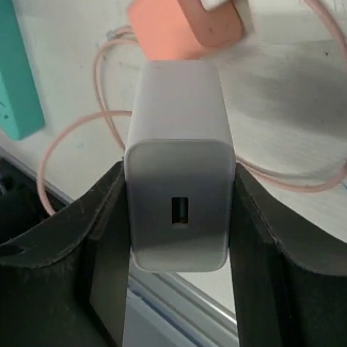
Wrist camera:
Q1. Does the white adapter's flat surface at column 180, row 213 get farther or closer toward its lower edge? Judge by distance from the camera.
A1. Farther

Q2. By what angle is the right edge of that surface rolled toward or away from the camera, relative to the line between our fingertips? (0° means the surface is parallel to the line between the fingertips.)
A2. 0°

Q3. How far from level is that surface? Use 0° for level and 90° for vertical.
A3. 46°

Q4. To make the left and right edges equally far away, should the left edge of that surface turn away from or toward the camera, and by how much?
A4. 0°

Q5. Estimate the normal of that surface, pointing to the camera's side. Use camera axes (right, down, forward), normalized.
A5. [-0.02, 0.56, -0.83]

